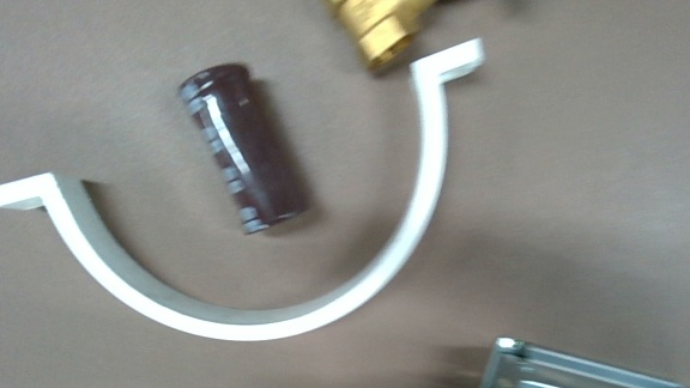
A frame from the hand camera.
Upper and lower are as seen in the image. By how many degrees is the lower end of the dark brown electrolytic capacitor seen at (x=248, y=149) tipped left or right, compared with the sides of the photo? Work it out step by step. Ends: lower (x=281, y=221); upper (x=210, y=68)
Result: Right by 25 degrees.
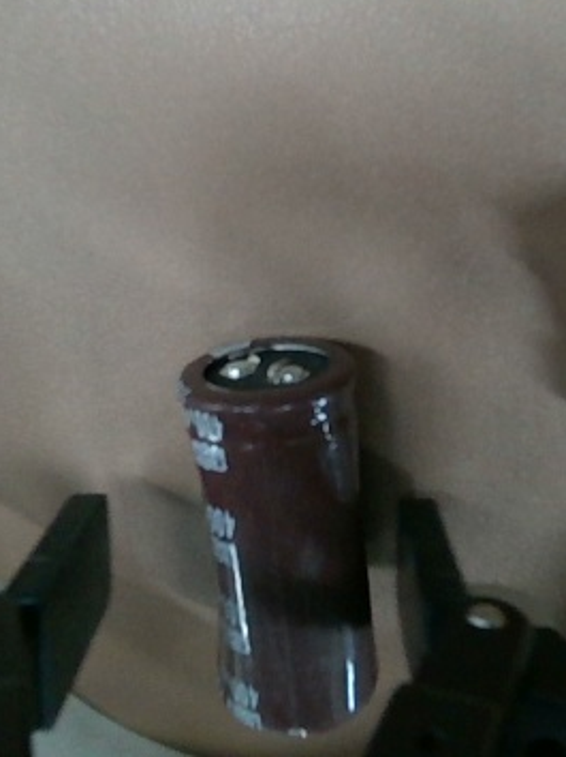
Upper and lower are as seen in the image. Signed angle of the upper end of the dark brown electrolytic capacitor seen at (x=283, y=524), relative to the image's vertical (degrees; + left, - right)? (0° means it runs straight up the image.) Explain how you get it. Ends: upper (x=259, y=340); lower (x=310, y=733)
Result: 8
